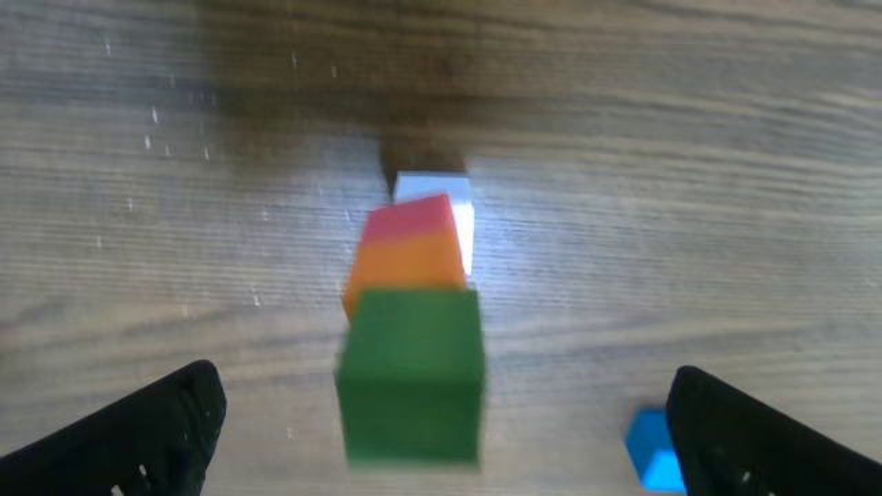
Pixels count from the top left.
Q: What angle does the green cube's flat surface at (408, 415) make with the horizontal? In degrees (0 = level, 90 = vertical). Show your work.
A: Normal (right, down, forward): [-0.04, 0.40, -0.92]
Up: [0.01, 0.46, -0.89]
Result: 5 degrees
